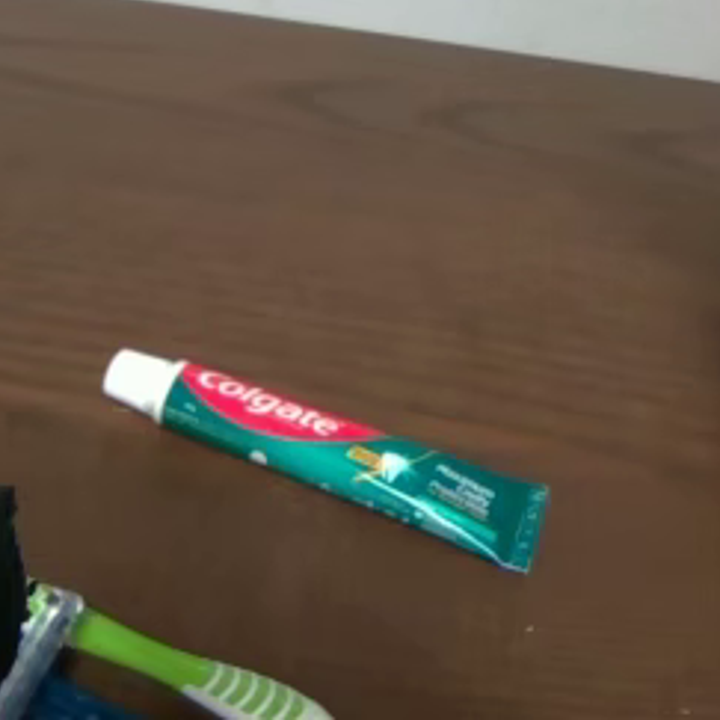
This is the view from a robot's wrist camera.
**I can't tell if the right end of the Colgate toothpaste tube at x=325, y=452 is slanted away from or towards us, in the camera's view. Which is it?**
towards

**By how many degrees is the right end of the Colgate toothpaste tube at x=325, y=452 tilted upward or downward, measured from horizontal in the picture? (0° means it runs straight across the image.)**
20° down

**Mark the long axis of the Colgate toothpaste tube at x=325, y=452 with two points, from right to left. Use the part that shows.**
x=540, y=531 and x=107, y=370

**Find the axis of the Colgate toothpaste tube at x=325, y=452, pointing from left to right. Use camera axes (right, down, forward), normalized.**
[0.93, 0.34, -0.15]

